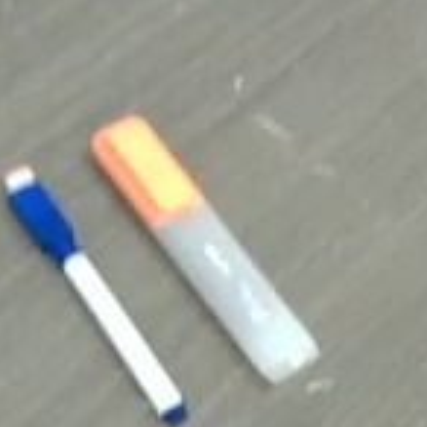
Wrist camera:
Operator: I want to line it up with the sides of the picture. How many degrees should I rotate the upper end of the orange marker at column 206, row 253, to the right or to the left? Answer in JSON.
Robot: {"turn": "right", "degrees": 38}
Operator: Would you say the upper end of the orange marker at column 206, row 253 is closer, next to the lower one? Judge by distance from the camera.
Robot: No.
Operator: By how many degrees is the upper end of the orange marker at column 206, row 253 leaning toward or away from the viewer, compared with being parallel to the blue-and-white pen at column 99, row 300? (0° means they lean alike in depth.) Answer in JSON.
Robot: {"direction": "toward", "degrees": 1}
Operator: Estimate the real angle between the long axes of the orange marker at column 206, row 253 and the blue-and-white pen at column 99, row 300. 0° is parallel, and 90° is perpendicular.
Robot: 3 deg.
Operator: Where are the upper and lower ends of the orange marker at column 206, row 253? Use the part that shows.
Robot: column 106, row 126 and column 299, row 371
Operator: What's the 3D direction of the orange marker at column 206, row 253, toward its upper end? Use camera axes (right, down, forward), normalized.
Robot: x=-0.56, y=-0.74, z=0.37
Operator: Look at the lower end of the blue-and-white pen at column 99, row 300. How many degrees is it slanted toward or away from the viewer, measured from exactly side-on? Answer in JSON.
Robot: {"direction": "toward", "degrees": 22}
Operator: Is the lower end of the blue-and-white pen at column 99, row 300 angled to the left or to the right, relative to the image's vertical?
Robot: Right.
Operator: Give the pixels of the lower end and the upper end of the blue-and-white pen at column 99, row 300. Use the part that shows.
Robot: column 183, row 421 and column 11, row 172
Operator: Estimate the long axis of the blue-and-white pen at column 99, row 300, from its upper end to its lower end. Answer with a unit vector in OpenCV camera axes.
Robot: x=0.52, y=0.77, z=-0.38
